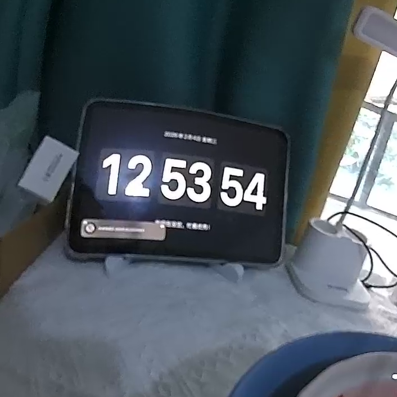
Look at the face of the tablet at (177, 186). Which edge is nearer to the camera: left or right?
The left edge
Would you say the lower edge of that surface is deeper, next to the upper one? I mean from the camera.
No
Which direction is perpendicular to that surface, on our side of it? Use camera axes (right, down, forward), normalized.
(0.27, -0.17, -0.95)
